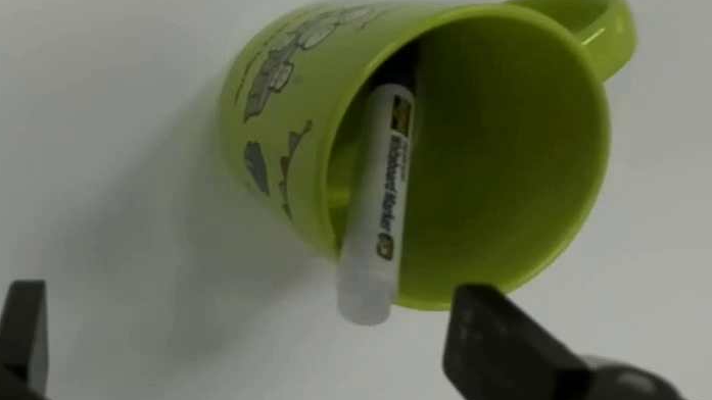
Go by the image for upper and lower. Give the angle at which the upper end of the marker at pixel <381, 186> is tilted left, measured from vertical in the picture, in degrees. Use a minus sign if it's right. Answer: -7
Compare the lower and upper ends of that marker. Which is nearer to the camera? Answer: The lower end
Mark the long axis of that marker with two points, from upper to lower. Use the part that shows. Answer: <398, 43> and <364, 325>
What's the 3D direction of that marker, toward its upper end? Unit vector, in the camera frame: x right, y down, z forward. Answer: (0.09, -0.66, 0.74)
